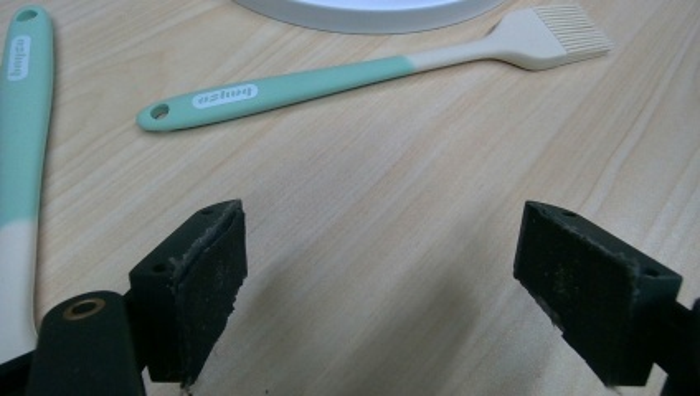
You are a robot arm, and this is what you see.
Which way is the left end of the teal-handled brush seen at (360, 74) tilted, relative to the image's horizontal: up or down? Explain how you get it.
Ends: left (137, 122); right (611, 23)
Result: Down
